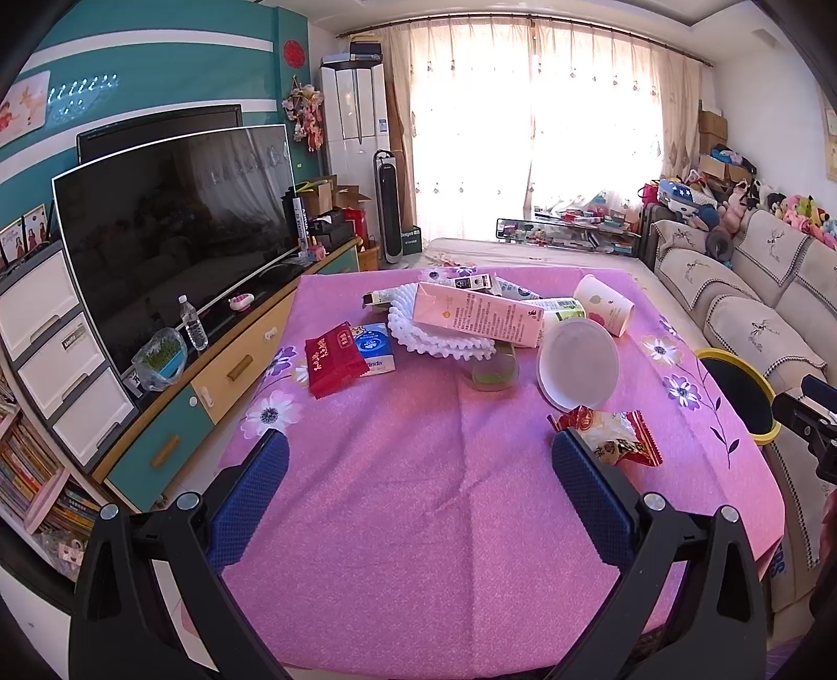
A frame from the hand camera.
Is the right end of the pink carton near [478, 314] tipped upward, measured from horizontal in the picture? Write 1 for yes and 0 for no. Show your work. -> Ends: right [540, 330]; left [415, 300]
Result: 0
